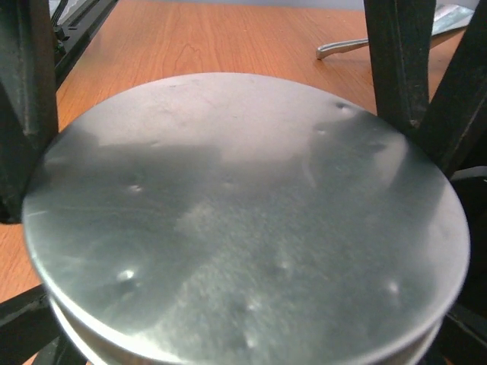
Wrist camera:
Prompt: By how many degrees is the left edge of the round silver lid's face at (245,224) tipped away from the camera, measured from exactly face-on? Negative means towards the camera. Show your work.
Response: Normal (right, down, forward): x=0.07, y=-0.71, z=-0.70
Result: -5

